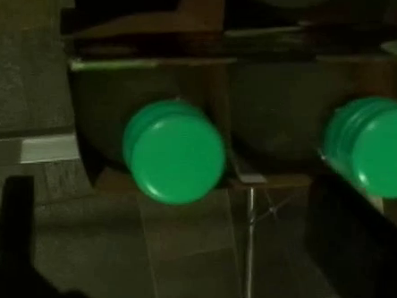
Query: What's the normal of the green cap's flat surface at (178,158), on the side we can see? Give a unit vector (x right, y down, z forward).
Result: [0.21, 0.23, -0.95]
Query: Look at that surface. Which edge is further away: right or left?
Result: Right
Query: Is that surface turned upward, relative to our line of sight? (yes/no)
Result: No
